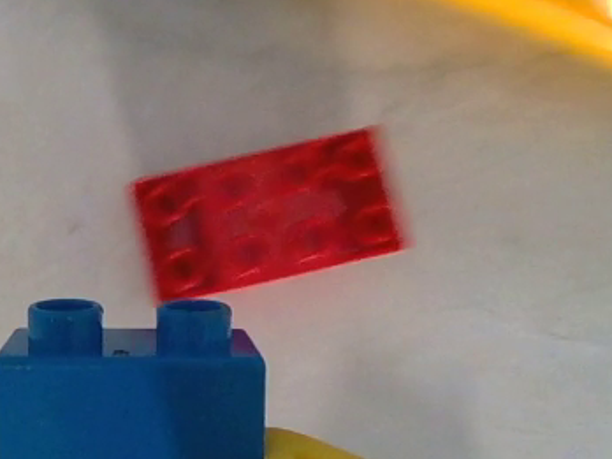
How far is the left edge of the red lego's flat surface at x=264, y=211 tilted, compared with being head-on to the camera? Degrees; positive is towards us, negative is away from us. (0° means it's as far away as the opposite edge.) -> 10
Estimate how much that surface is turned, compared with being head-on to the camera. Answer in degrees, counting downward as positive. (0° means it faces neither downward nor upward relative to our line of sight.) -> -7
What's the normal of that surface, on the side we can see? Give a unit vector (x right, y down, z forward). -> [0.24, -0.09, -0.97]
